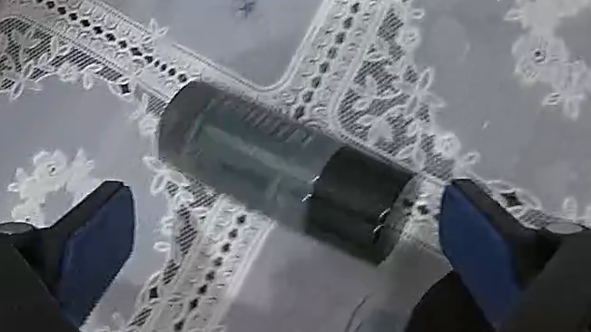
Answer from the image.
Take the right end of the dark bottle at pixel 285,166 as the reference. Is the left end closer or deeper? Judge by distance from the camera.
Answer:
deeper
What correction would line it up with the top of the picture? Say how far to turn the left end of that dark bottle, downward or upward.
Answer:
turn it 24° downward
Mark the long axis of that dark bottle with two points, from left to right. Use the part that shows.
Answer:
164,111 and 407,217
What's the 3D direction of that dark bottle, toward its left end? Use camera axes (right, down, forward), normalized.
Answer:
(-0.83, -0.36, 0.42)
